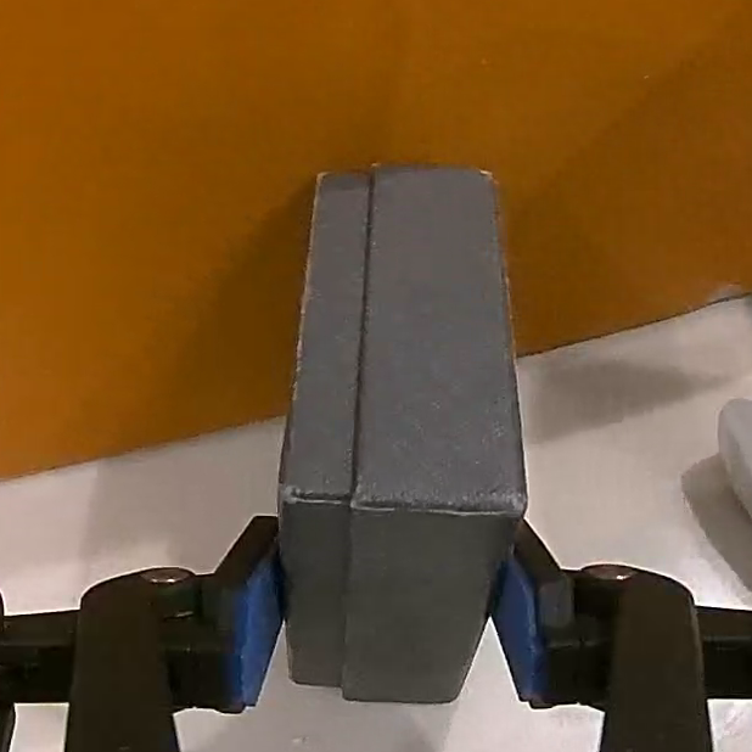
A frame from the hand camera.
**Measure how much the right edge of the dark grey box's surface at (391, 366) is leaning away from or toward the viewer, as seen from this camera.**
Away by 1 deg.

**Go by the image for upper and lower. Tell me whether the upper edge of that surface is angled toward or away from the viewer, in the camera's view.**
Away.

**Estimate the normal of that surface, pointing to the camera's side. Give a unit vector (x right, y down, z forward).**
x=0.01, y=-0.68, z=-0.73

